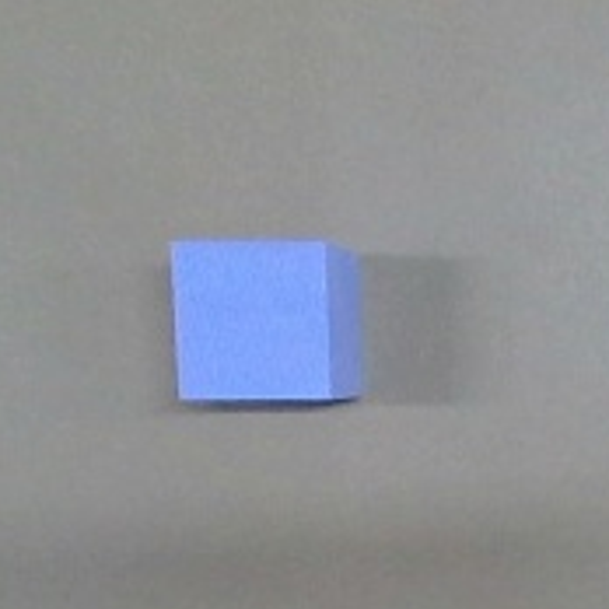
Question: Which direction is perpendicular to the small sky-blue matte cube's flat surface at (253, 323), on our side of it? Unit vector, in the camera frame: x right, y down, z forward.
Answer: (-0.26, 0.01, -0.97)

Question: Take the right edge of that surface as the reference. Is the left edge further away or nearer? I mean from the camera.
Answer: Further away

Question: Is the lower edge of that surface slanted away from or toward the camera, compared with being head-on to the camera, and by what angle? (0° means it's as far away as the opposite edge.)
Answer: 2° away from the camera

